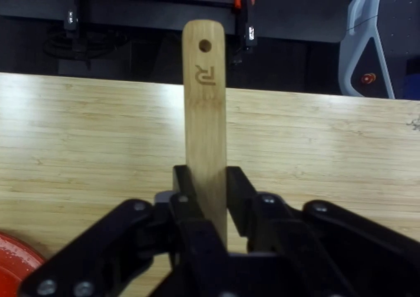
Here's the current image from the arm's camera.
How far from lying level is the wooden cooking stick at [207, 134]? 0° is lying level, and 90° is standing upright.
1°

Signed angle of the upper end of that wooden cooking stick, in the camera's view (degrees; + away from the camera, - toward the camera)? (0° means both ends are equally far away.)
0

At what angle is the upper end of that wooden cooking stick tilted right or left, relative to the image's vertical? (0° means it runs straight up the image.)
left by 3°

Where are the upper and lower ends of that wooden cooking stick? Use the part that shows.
[201, 19] and [213, 245]

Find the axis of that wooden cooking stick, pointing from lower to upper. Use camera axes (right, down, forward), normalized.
[-0.05, -1.00, -0.05]

